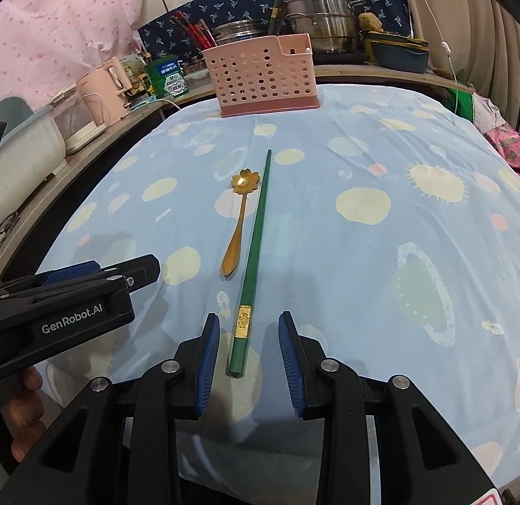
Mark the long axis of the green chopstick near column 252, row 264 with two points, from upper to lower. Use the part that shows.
column 269, row 149 and column 235, row 378

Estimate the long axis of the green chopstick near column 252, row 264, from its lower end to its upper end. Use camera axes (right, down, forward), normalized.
x=0.10, y=-0.74, z=0.66

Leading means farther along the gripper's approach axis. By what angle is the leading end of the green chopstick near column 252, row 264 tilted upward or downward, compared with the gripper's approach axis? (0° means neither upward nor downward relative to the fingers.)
36° up

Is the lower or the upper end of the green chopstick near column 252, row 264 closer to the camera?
lower

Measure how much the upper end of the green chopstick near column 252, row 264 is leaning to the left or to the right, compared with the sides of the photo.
8° right

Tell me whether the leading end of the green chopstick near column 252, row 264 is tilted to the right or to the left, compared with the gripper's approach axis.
right

